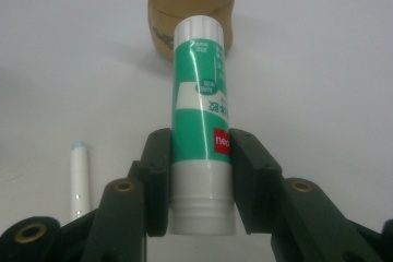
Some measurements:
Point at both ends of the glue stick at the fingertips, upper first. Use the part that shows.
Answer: (197,15) and (204,234)
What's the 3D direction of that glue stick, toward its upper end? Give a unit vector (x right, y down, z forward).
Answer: (-0.02, -0.92, 0.39)
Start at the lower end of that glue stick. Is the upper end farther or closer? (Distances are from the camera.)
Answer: farther
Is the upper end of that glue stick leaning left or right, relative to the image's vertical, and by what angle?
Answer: left by 2 deg
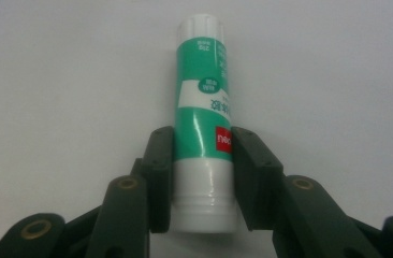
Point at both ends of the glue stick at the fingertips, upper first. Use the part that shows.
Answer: (202,14) and (204,232)
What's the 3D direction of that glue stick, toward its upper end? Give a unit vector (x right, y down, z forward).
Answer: (0.00, -0.96, 0.28)
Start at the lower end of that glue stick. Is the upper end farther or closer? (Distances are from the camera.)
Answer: farther
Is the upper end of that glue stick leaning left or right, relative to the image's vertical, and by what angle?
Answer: 0 deg
